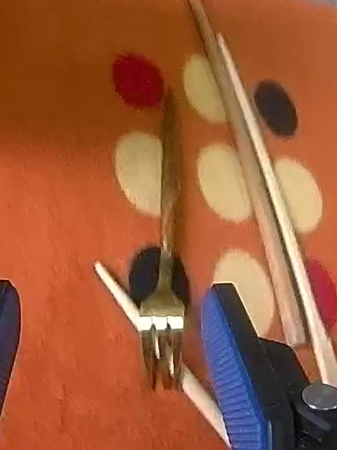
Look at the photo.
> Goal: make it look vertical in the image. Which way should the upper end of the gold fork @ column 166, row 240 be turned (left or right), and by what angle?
turn it 3° left
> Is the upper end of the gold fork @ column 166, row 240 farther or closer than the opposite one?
farther
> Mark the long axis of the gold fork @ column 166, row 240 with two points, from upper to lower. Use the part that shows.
column 172, row 92 and column 158, row 388
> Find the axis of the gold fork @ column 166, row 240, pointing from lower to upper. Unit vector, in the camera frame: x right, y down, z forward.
(0.04, -0.90, 0.44)
